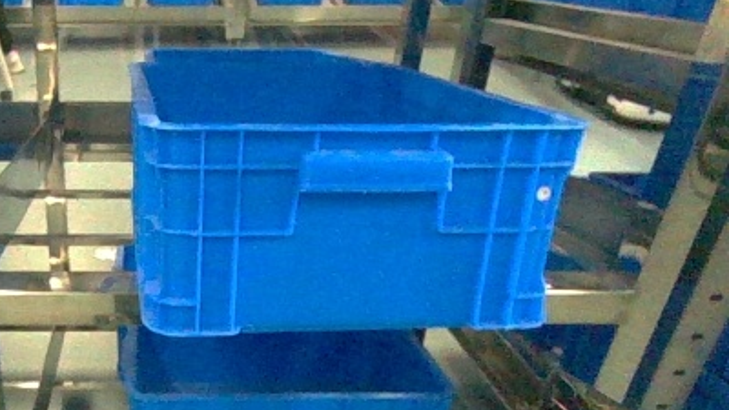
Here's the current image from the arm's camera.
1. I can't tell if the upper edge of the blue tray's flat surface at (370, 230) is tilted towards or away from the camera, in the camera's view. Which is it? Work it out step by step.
Normal (right, down, forward): (0.31, 0.33, -0.89)
Result: towards
